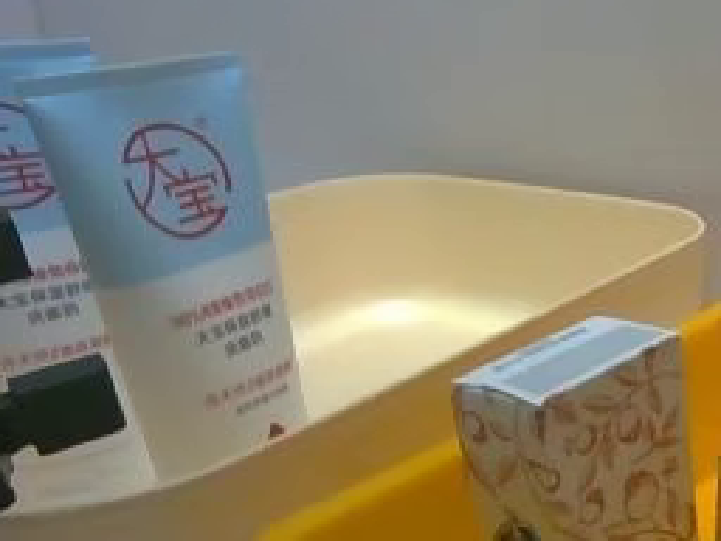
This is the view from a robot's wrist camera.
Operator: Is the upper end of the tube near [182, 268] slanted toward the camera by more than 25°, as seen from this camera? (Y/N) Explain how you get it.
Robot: Ends: upper [132, 60]; lower [229, 464]
Axis, lower to upper (right, down, forward): [-0.14, -0.95, -0.27]
Result: N
